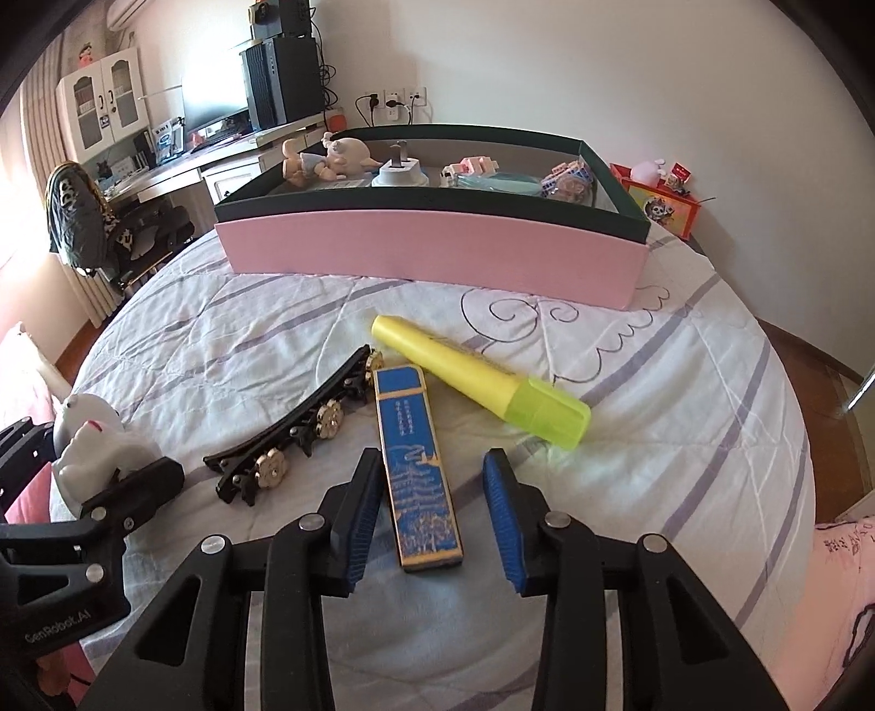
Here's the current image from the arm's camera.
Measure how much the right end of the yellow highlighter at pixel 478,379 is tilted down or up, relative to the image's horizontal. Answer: 28 deg down
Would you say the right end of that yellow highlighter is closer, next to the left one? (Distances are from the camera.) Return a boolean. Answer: true
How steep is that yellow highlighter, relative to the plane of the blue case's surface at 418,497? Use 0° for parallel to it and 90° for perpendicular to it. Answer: 3 deg
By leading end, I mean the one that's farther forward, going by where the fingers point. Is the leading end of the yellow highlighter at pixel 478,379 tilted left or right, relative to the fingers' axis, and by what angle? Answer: 55 deg left
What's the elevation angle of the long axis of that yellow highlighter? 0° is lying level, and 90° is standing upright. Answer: 2 deg
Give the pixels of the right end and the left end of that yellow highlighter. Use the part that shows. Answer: 583,436 and 372,322
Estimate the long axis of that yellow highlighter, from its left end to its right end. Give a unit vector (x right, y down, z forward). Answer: [0.79, 0.42, -0.45]
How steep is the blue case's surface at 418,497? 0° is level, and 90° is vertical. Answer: 3 deg
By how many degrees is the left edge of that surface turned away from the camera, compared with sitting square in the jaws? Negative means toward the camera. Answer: 0
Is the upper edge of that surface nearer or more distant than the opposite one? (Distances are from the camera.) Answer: more distant
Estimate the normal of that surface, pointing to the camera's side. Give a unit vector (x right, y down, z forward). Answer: [0.02, -0.69, -0.73]
